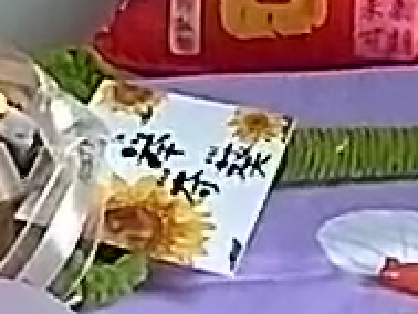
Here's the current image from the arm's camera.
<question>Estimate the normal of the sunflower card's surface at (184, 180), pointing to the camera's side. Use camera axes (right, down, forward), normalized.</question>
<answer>[0.09, -0.80, -0.60]</answer>
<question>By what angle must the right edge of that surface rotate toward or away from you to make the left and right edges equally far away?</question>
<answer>Turn it toward me by 7 degrees</answer>
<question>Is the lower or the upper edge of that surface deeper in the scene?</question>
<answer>Upper</answer>
